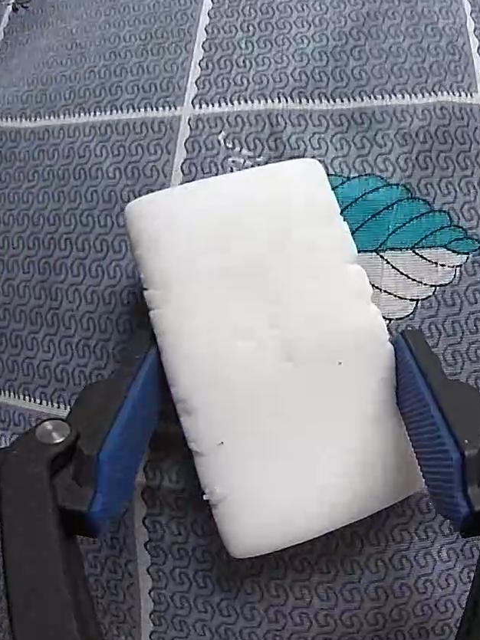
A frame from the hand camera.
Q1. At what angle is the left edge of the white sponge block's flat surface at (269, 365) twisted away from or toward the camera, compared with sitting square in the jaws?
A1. 7 deg toward

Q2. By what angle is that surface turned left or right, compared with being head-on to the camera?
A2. 6 deg right

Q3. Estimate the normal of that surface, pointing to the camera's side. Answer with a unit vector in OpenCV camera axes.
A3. x=0.05, y=-0.08, z=-1.00

